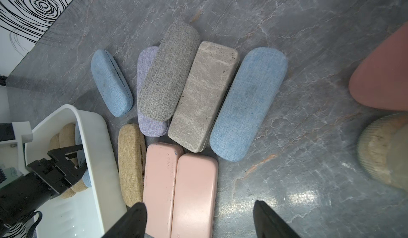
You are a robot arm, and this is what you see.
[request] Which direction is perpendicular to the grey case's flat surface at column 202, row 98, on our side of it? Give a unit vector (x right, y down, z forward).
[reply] [-0.36, -0.05, -0.93]
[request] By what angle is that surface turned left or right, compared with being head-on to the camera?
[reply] 22° left
